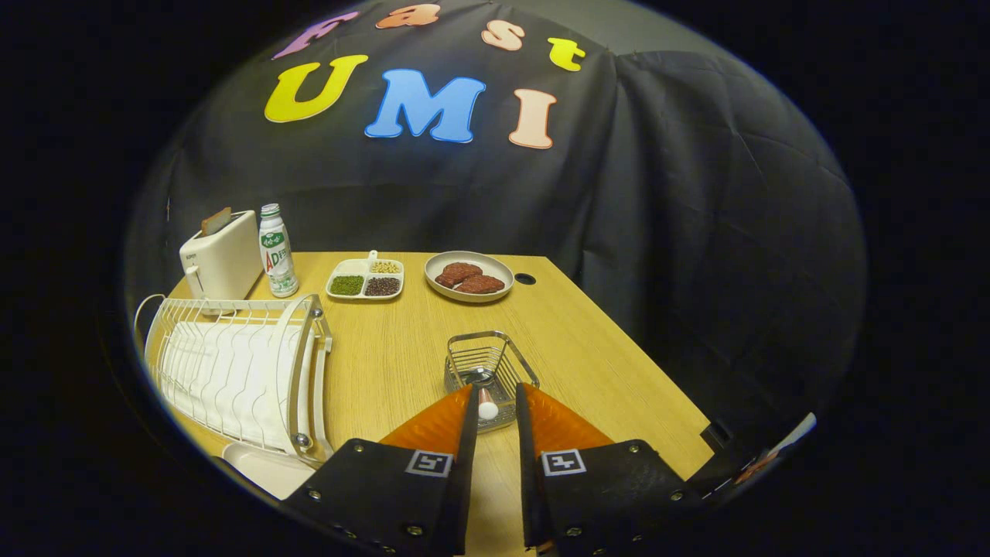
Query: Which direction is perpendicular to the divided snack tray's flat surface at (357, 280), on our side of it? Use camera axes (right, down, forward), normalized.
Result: x=0.24, y=-0.83, z=-0.50
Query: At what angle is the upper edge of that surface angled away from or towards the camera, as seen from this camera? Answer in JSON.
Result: {"direction": "away", "degrees": 56}
